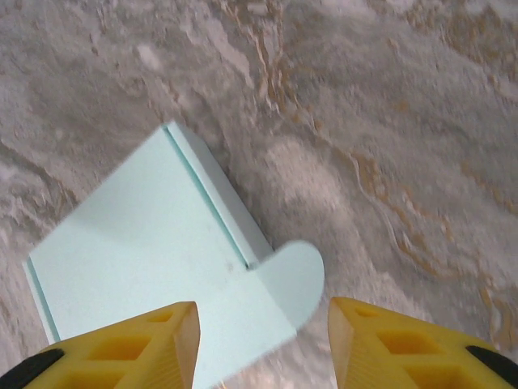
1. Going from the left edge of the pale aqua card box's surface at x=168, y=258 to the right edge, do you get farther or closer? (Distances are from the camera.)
Closer.
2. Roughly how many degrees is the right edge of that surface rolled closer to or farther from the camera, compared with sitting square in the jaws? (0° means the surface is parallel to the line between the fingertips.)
21° closer.
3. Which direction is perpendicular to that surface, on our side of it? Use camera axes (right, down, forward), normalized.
x=-0.37, y=-0.09, z=-0.93
